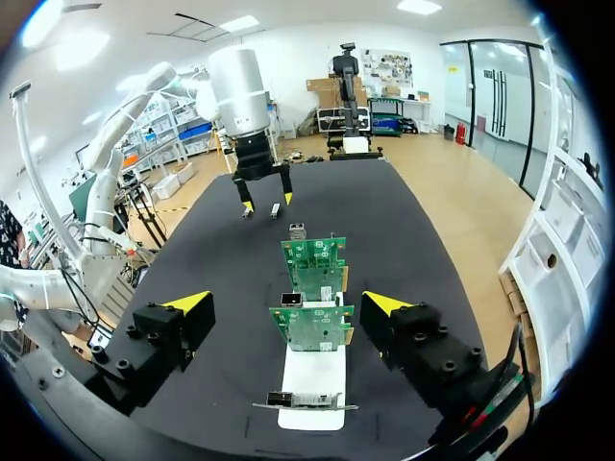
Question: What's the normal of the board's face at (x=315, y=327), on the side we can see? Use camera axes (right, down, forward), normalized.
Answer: (-0.02, 0.65, -0.76)

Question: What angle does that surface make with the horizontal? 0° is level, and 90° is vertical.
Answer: 90 degrees

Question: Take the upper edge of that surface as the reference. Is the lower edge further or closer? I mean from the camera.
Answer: further

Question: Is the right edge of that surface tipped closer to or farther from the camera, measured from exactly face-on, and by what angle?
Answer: closer to the camera by 2 degrees

